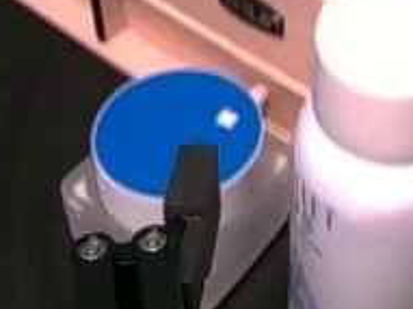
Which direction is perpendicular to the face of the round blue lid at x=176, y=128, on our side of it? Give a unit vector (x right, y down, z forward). [-0.09, -0.64, -0.76]
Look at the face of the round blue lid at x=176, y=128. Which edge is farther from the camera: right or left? the left edge
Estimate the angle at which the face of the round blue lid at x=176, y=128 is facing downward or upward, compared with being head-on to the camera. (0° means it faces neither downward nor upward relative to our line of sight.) 42 degrees upward
